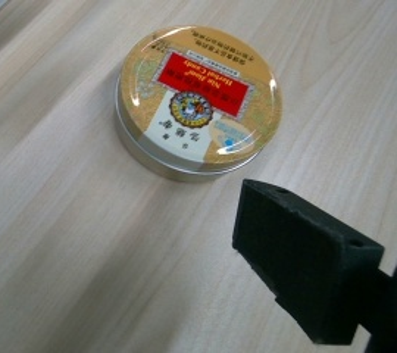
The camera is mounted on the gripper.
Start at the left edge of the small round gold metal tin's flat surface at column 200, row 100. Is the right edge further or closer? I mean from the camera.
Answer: further
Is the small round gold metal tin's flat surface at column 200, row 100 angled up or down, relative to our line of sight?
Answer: up
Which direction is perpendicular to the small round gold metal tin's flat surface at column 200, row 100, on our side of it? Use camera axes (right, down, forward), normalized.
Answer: [0.36, -0.34, -0.87]
